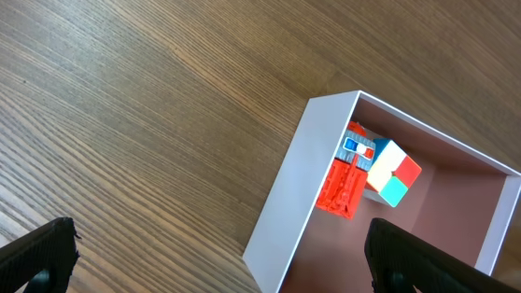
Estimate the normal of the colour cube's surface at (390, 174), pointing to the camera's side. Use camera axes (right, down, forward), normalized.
x=0.32, y=0.16, z=-0.93
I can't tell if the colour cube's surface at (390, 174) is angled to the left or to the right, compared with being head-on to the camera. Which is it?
To the right.
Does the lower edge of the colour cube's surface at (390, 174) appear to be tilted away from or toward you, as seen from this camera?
Away from me.
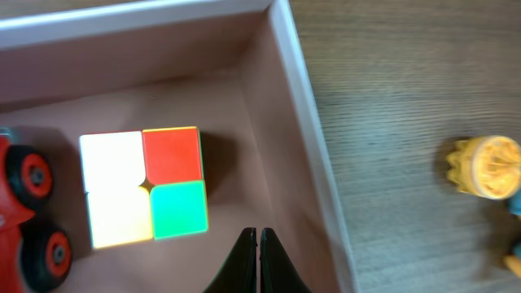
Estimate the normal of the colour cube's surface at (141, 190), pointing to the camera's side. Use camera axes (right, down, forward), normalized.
x=0.23, y=-0.02, z=-0.97
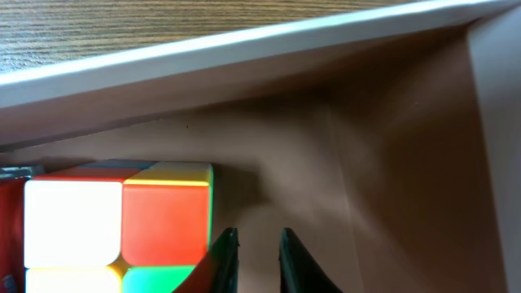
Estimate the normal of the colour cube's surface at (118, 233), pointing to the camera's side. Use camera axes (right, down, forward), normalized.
x=0.10, y=0.05, z=-0.99
